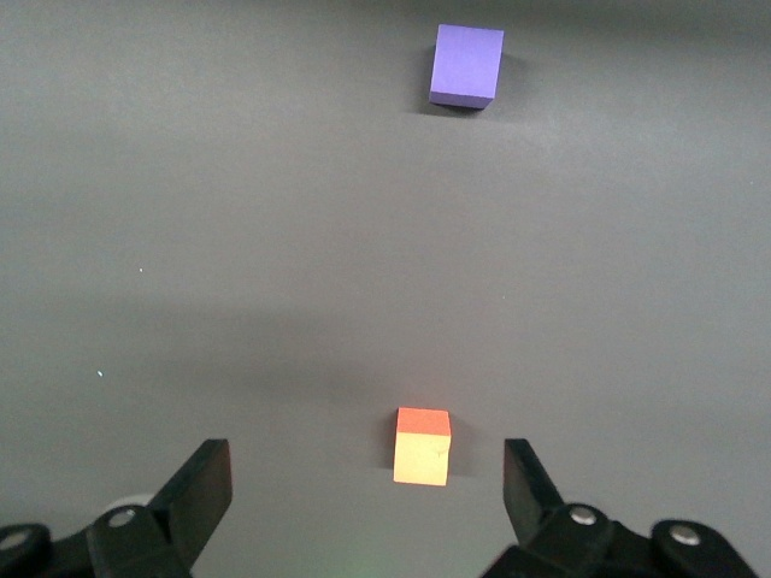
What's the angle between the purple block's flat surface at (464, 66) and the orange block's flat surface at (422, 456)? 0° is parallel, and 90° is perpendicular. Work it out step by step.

Normal (right, down, forward): [-0.05, 0.23, -0.97]
Other normal: [-0.09, 0.19, -0.98]
Result: 3 deg.

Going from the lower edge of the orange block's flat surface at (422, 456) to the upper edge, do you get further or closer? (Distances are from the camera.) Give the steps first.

Normal (right, down, forward): [-0.09, 0.19, -0.98]
Result: Closer.

